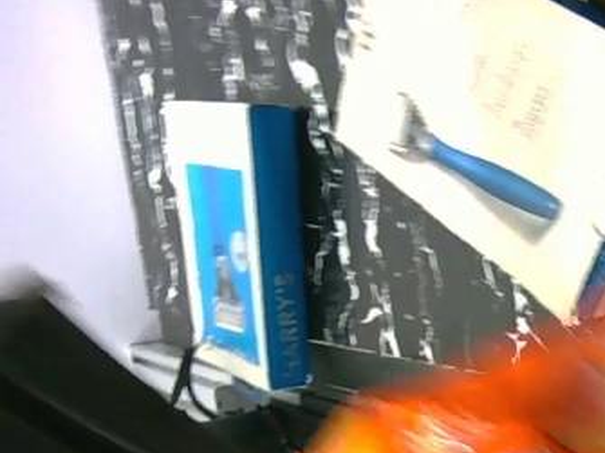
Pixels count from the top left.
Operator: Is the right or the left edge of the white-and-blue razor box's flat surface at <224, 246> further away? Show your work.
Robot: Normal (right, down, forward): (-0.87, 0.08, -0.48)
Result: the left edge
